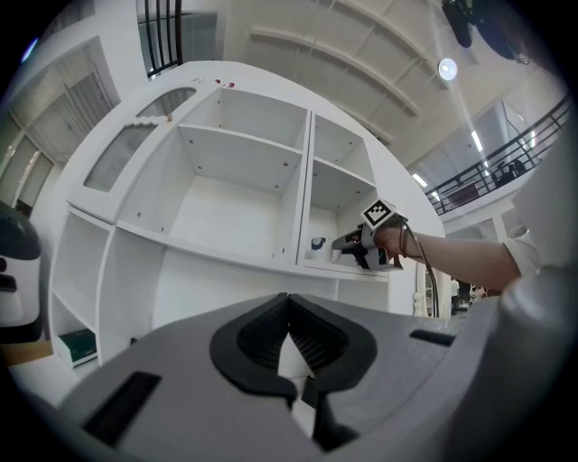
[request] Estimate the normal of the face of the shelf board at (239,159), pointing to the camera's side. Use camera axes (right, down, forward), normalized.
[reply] [-0.13, 0.93, -0.34]
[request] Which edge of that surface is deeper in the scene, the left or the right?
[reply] left
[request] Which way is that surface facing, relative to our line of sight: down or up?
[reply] down
